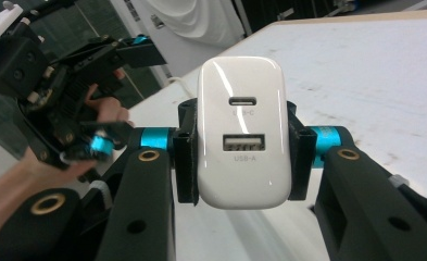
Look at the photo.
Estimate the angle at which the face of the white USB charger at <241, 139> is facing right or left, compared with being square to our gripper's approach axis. Left by 5 degrees.
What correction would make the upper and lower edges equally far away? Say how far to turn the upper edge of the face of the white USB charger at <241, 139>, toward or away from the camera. Turn it toward the camera by 10 degrees.
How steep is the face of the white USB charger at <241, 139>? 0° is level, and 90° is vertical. 47 degrees.
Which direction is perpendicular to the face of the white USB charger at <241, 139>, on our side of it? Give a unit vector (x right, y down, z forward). (-0.07, -0.22, -0.97)
